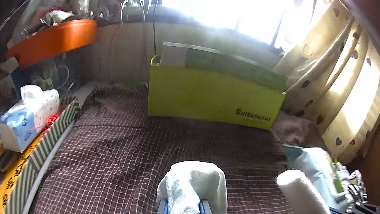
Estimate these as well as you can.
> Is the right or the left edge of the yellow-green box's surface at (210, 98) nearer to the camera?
the left edge
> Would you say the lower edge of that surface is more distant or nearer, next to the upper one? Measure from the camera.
more distant
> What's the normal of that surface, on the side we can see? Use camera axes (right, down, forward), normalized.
x=0.14, y=0.44, z=-0.89
